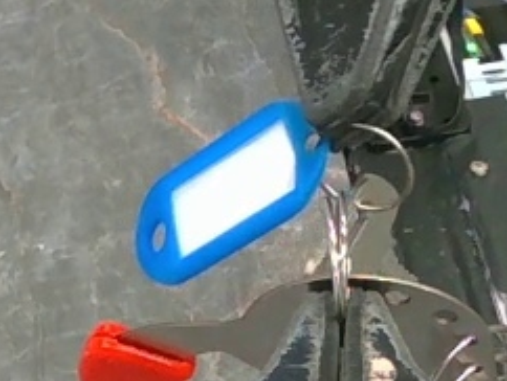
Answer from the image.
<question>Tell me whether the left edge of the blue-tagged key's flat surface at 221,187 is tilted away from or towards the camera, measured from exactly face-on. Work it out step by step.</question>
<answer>Normal (right, down, forward): (-0.66, -0.28, -0.70)
Result: away from the camera</answer>
